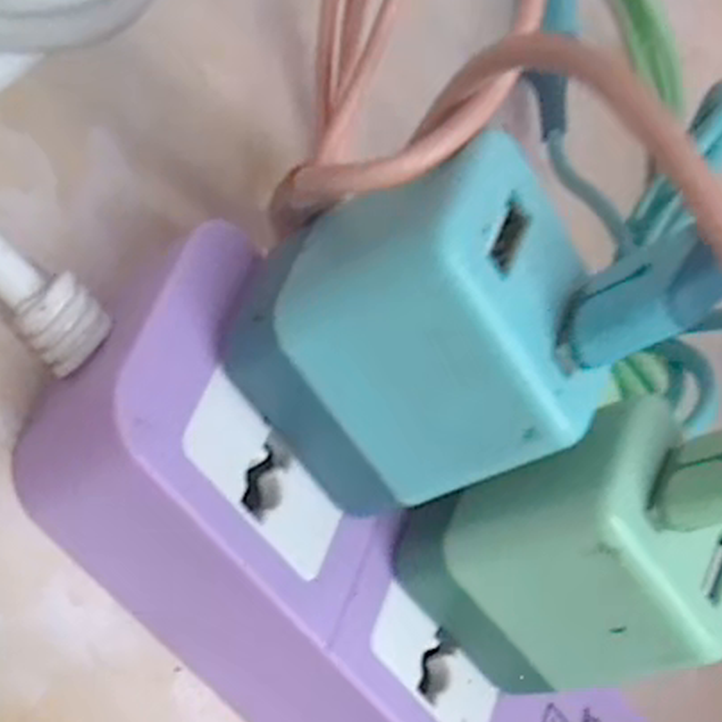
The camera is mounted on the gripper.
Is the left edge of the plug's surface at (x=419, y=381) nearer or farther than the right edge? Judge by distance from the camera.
farther
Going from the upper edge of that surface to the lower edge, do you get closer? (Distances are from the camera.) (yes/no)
no
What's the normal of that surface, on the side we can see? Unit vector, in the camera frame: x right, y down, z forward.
(-0.27, 0.64, -0.72)
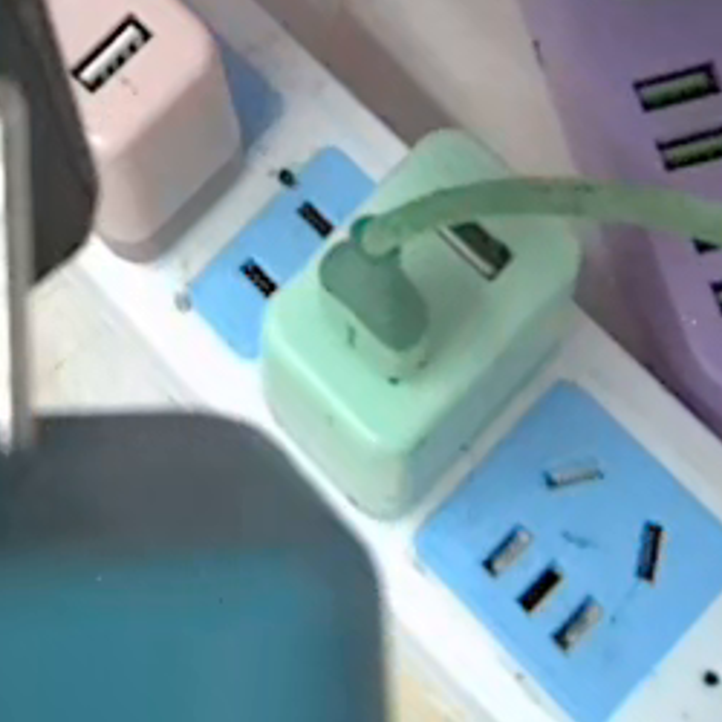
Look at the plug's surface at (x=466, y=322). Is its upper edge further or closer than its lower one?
further
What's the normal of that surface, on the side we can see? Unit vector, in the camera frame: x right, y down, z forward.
(0.00, -0.26, -0.97)
